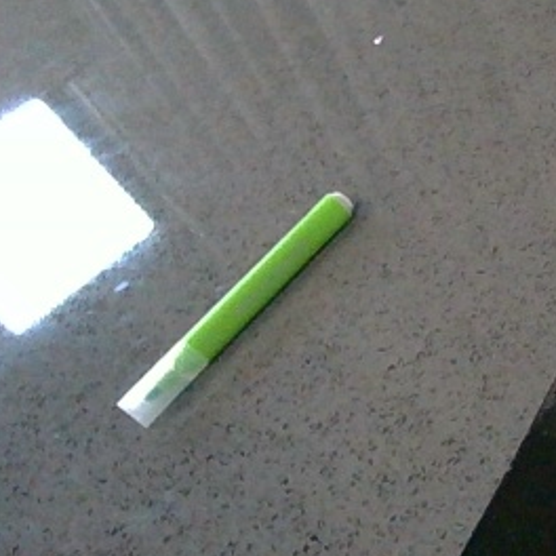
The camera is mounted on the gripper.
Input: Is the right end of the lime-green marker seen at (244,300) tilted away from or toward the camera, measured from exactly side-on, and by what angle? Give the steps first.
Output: Ends: right (347,198); left (130,414)
Axis, left to right (right, down, forward): (0.68, -0.71, 0.20)
Result: 9 degrees away
